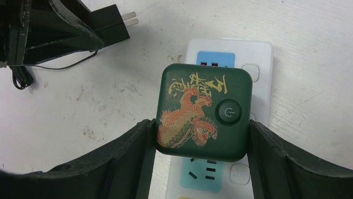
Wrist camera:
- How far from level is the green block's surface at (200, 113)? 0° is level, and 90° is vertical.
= 12°
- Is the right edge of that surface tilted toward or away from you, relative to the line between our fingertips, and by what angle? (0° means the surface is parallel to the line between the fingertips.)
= toward me by 4°
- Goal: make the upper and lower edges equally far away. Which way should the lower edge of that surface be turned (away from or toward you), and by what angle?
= turn it away from me by 5°
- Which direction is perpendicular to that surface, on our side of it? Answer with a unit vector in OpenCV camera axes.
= (-0.20, -0.15, -0.97)
